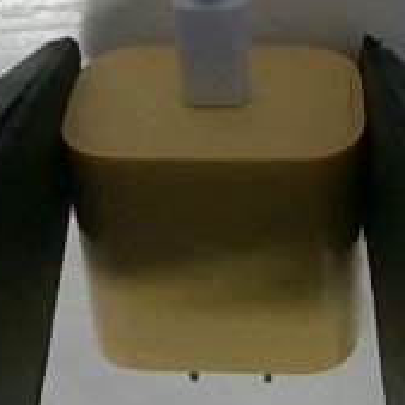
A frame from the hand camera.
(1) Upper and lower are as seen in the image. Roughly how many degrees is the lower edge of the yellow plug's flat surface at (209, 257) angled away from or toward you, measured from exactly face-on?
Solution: 43 degrees away from me
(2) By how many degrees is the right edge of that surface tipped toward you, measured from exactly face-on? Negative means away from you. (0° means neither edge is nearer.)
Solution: 8
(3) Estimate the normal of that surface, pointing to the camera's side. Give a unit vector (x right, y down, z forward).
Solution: [-0.10, 0.64, -0.76]
